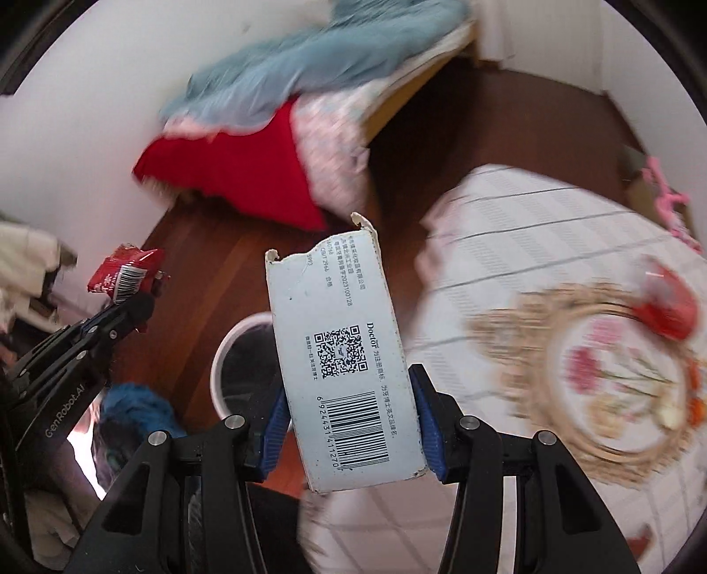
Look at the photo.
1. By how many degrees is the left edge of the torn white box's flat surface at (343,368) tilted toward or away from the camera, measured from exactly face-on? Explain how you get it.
Normal (right, down, forward): [-0.07, -0.31, -0.95]
Result: 6 deg away from the camera
